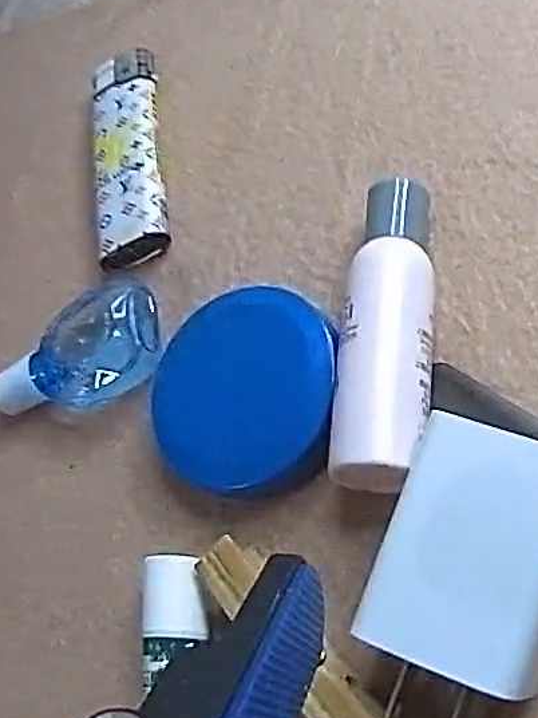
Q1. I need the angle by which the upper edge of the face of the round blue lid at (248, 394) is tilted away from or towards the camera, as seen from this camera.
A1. 18 degrees away from the camera

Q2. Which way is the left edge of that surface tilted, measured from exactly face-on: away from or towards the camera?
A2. away from the camera

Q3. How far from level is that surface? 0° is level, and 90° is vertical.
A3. 3 degrees

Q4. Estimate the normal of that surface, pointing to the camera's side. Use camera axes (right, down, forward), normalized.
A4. [-0.45, -0.31, -0.84]

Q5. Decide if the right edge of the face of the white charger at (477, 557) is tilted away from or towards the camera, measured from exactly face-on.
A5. towards the camera

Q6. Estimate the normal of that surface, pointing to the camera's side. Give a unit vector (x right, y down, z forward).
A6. [-0.45, -0.32, -0.83]

